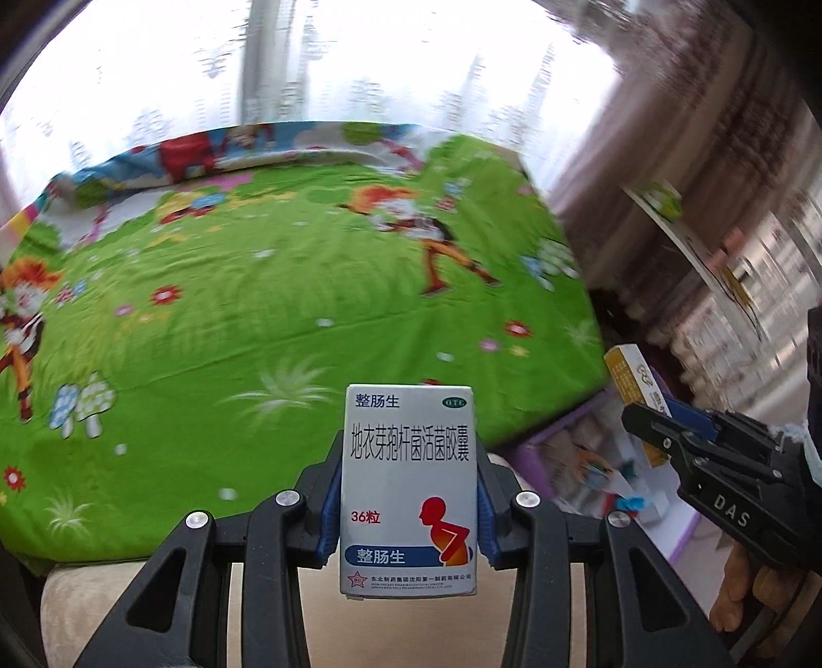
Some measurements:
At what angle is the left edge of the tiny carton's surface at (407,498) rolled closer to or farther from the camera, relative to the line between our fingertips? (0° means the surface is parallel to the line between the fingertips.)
5° closer.

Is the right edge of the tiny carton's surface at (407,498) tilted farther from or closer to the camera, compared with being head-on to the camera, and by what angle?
6° farther.

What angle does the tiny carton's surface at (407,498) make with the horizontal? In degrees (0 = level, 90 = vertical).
10°.

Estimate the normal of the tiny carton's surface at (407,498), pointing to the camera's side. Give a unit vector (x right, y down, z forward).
(0.12, -0.49, -0.86)

